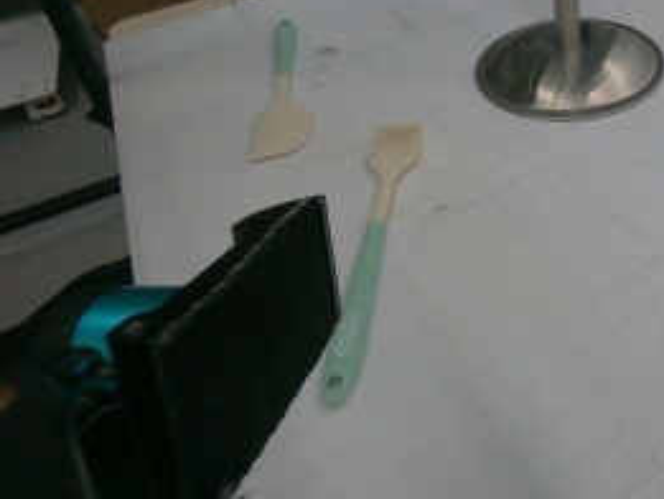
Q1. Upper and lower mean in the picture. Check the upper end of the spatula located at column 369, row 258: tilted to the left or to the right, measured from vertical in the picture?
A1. Right

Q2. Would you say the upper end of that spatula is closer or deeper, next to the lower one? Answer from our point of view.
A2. Deeper

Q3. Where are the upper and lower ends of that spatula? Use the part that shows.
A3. column 401, row 121 and column 334, row 406

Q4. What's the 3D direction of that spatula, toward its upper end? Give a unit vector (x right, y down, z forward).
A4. x=0.20, y=-0.74, z=0.64

